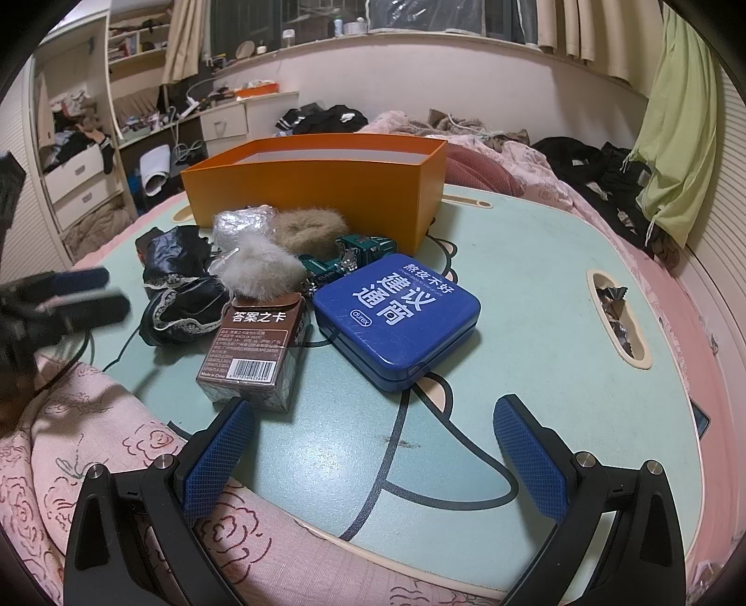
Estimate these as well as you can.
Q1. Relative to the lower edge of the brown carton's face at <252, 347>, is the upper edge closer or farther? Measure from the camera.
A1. farther

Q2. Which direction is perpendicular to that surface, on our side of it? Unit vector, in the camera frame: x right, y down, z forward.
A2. x=-0.02, y=-0.74, z=-0.67

